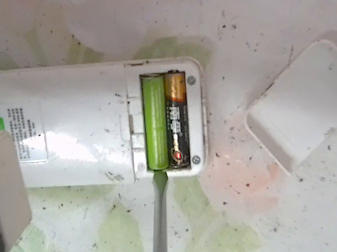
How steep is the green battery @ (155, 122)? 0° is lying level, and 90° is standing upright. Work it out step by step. Ends: lower (159, 170); upper (151, 74)
Axis, upper to lower (right, down, forward): x=0.08, y=0.98, z=0.17
Up: x=-0.13, y=0.03, z=-0.99
Result: 8°
